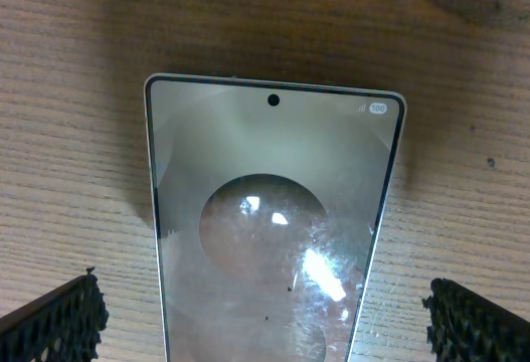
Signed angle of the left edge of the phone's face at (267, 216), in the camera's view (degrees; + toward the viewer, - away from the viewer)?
-3

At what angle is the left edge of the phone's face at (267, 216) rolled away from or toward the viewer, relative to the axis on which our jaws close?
2° away

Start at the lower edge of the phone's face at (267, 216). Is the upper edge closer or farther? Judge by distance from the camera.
closer

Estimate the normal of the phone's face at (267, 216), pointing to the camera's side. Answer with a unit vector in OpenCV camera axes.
x=-0.06, y=0.40, z=-0.92

